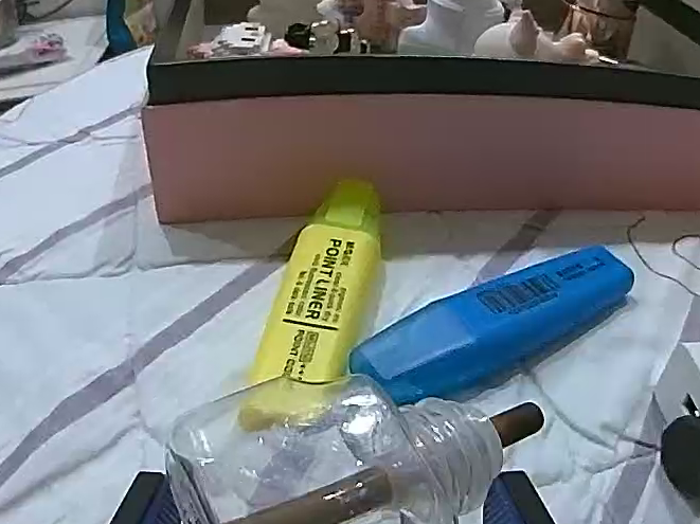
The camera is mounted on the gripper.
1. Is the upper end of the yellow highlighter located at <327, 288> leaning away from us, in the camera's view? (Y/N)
Y
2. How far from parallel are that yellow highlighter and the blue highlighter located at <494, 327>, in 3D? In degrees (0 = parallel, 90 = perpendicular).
46°
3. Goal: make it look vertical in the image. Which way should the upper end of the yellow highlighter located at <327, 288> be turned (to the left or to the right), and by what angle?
Turn it 18° left
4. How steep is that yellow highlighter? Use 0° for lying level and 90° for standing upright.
2°
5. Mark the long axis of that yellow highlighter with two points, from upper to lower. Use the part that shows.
<362, 181> and <291, 396>
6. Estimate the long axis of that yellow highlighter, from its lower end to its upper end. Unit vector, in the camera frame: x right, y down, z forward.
x=0.19, y=-0.63, z=0.75
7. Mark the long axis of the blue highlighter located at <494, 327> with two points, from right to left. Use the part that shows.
<628, 262> and <358, 389>
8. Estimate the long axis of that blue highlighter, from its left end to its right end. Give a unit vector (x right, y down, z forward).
x=0.83, y=-0.29, z=0.47
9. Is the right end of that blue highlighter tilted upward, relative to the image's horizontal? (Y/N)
Y
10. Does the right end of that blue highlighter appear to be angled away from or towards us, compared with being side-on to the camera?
Away
